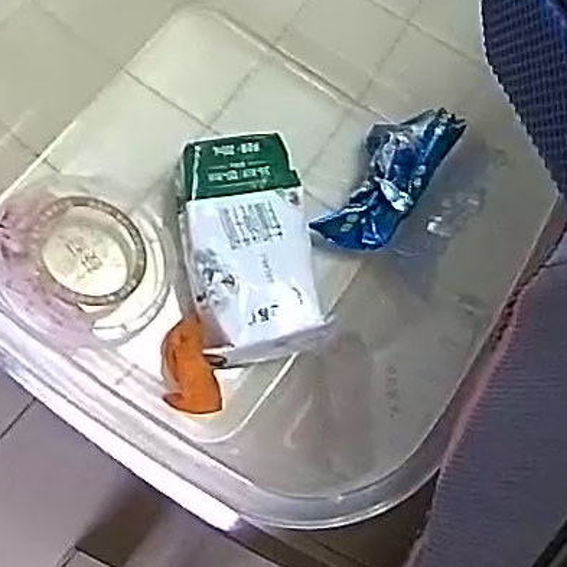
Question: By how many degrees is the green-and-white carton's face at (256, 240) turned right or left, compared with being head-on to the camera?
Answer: 16° right.

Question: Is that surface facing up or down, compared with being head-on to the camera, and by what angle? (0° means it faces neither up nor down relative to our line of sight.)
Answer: 14° up.

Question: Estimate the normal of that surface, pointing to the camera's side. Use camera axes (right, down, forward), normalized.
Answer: (0.30, -0.19, -0.94)

